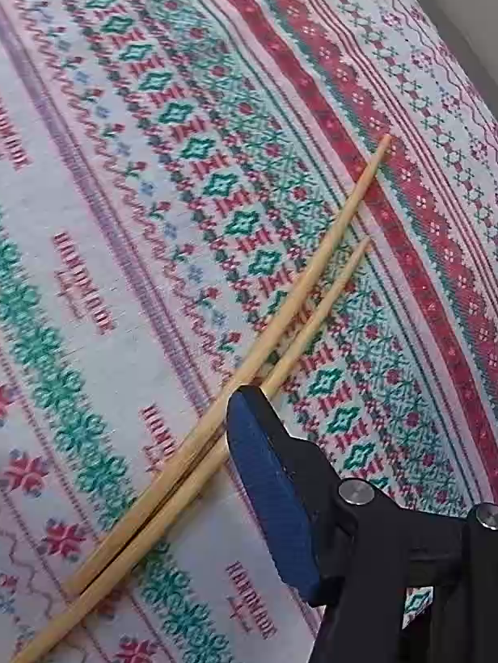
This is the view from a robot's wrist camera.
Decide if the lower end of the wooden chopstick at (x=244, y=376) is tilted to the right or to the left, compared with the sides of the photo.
left
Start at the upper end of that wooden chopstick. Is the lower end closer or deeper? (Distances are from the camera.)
closer
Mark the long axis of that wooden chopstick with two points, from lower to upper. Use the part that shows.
(x=66, y=595) and (x=388, y=134)
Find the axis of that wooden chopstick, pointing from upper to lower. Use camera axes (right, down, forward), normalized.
[-0.55, 0.79, -0.29]
